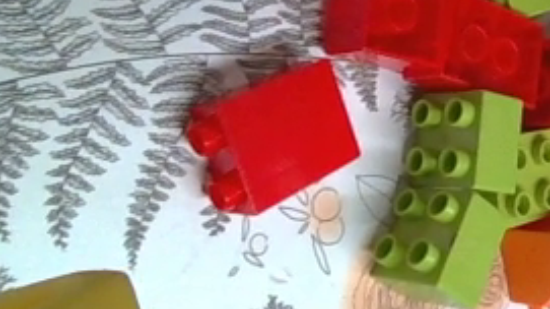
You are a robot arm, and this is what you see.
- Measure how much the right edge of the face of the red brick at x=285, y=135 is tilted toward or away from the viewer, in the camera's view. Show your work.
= Normal (right, down, forward): (0.52, 0.01, -0.85)
Result: 32° away
